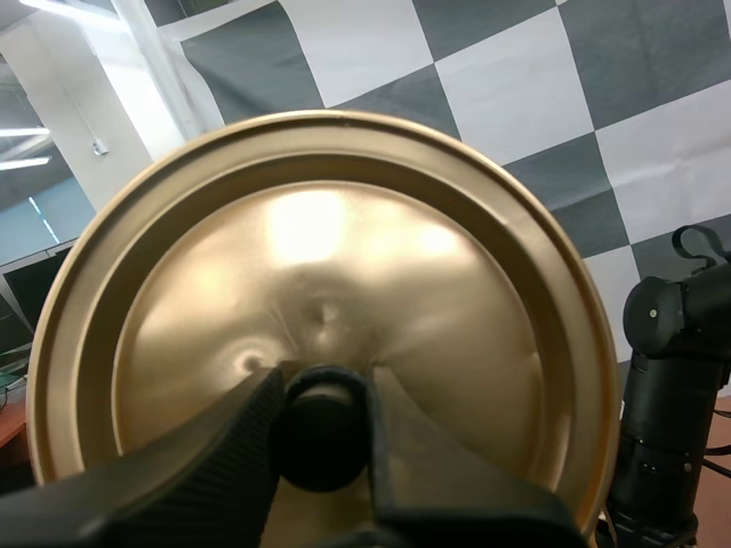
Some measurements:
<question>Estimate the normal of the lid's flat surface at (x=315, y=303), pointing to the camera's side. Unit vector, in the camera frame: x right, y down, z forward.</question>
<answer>(0.01, -0.05, -1.00)</answer>
